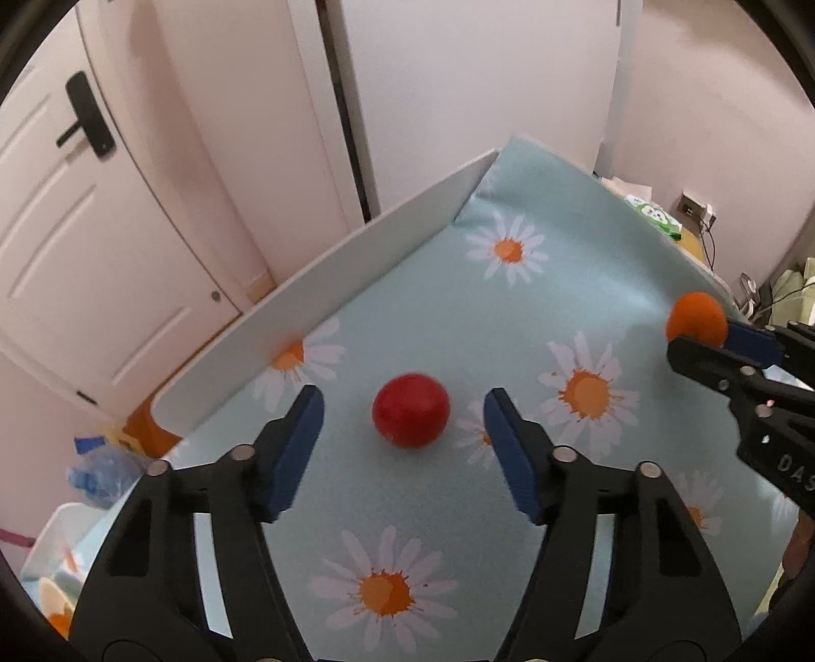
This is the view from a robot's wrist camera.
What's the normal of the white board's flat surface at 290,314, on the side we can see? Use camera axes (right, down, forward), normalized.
[0.67, 0.54, -0.51]
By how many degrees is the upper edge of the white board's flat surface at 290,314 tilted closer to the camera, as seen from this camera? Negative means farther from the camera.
35
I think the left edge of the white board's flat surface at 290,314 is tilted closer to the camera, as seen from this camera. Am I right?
yes
